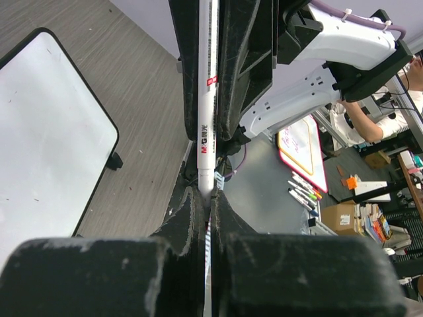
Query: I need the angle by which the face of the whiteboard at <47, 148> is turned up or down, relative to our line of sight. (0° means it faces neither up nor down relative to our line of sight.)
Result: 3° up
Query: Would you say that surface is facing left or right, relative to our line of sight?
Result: right
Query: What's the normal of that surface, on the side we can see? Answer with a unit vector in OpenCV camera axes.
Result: (0.97, -0.02, -0.24)
